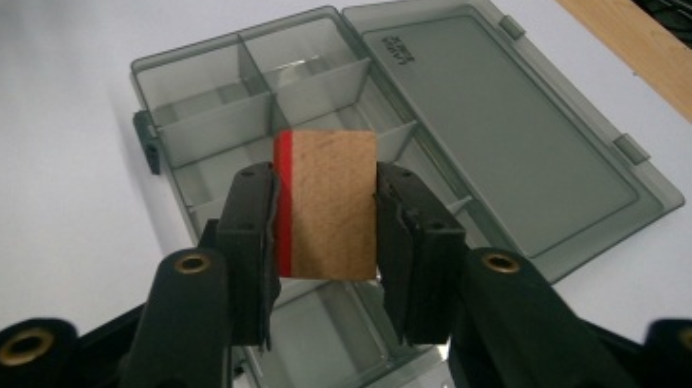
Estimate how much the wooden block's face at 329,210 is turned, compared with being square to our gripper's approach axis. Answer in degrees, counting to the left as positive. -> -2
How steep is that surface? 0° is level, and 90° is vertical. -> 31°.
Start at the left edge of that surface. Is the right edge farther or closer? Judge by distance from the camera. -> Farther.
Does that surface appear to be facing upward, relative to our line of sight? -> No.
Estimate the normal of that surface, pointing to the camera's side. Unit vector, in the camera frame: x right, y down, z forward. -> [0.18, 0.10, -0.98]
